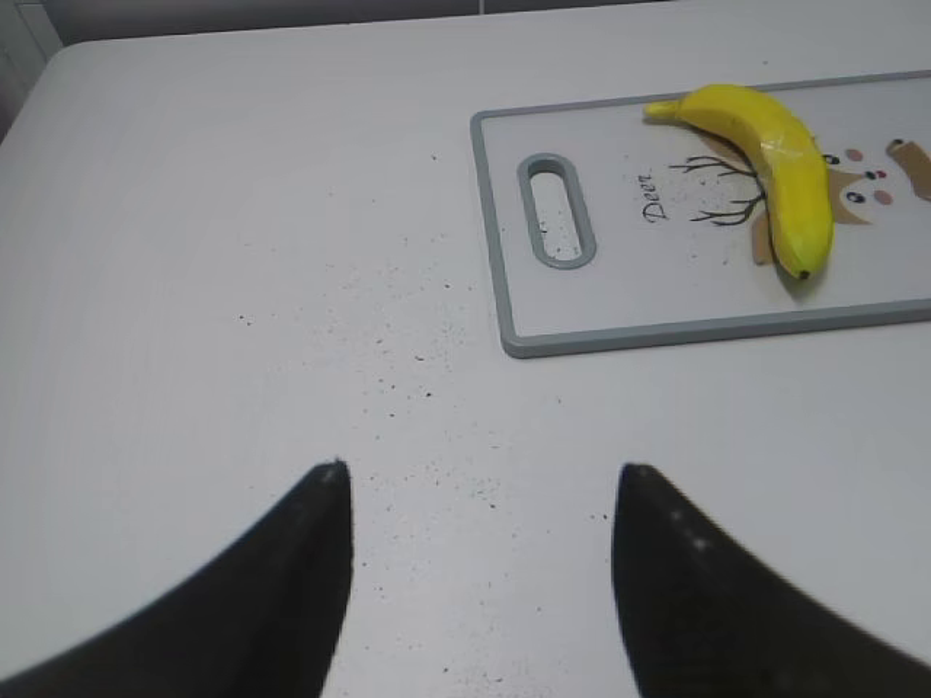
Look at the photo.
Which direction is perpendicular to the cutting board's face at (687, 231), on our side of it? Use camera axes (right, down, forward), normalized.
(-0.05, -0.59, -0.80)
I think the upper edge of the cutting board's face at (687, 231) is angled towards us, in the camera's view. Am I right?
nope
